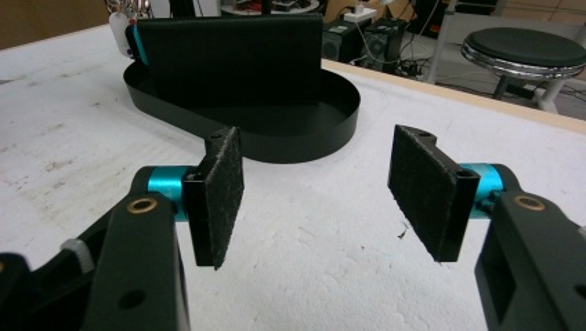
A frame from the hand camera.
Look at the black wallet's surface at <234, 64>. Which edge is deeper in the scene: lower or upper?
The lower edge.

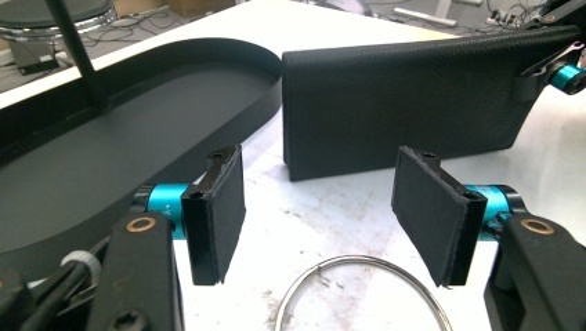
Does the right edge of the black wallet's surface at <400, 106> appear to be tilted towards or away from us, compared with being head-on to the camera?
Away from us.

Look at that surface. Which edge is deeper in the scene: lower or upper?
The lower edge.

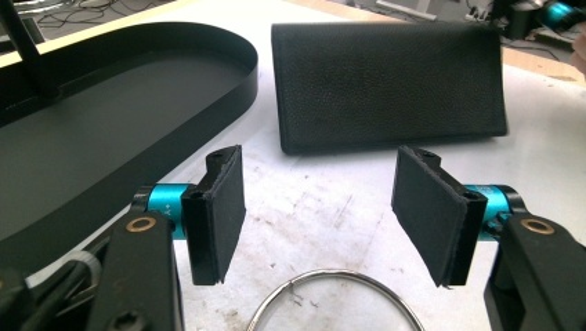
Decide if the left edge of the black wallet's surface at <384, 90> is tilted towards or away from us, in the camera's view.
Towards us.

